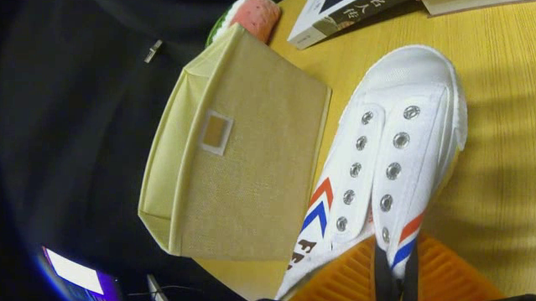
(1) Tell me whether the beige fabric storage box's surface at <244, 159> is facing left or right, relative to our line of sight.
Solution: Right.
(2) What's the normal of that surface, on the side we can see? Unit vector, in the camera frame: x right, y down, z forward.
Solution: [0.61, 0.01, -0.79]
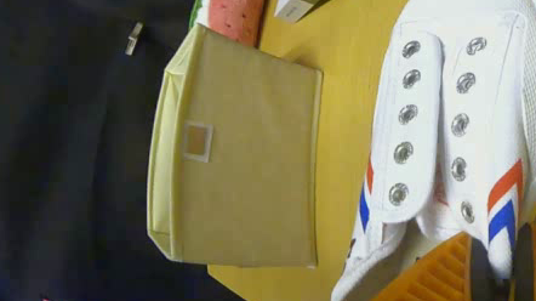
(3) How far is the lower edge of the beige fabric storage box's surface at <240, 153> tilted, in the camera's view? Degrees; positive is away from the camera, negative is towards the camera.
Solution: -3
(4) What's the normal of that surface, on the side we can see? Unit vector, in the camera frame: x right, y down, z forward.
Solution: [0.46, -0.06, -0.88]
